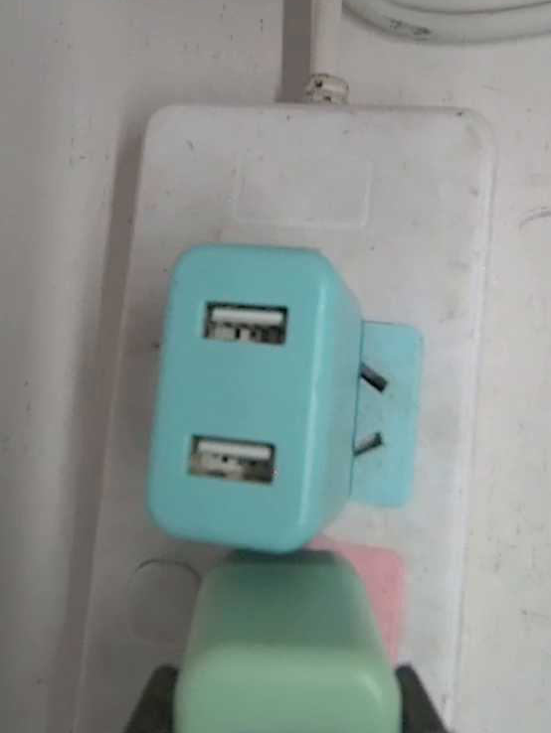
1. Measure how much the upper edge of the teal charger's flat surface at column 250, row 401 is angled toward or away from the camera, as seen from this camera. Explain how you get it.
Normal (right, down, forward): [-0.17, -0.05, -0.98]
Result: 0°.
